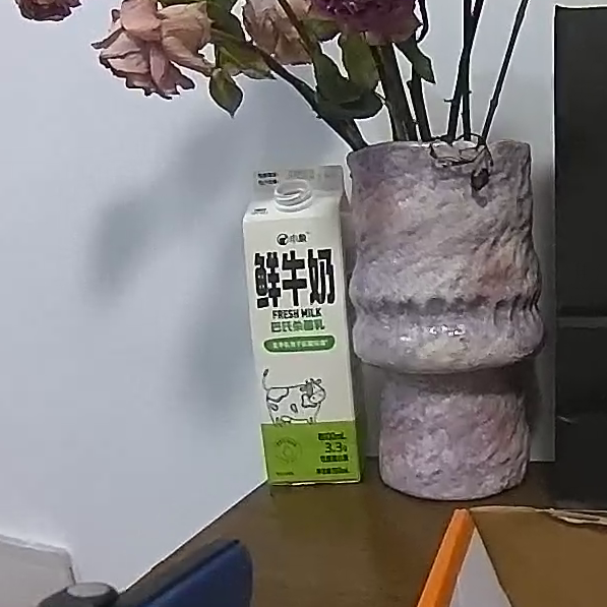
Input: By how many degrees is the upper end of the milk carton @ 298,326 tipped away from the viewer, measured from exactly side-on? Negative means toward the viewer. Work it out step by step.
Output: Ends: upper 286,168; lower 316,484
Axis, lower to upper (right, down, forward): [-0.09, -0.99, -0.08]
Result: -7
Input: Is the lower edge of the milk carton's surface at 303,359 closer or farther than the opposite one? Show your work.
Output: Normal (right, down, forward): [-0.21, 0.11, -0.97]
Result: Farther.
